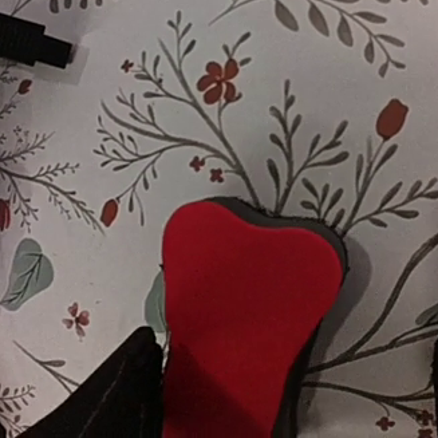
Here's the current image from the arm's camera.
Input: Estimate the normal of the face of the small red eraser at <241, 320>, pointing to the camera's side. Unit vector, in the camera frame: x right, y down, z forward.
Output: x=-0.34, y=0.12, z=-0.93
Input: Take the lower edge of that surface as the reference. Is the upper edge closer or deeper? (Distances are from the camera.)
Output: closer
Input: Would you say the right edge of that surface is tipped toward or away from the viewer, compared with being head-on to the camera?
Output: toward
